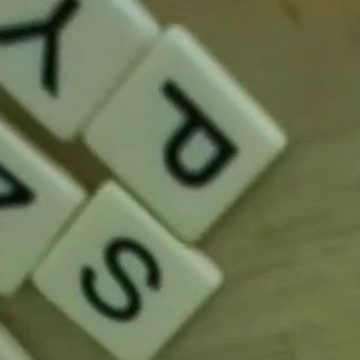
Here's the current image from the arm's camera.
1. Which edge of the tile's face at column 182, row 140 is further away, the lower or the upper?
the lower edge
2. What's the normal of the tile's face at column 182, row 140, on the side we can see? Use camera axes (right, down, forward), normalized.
(-0.26, 0.21, -0.94)
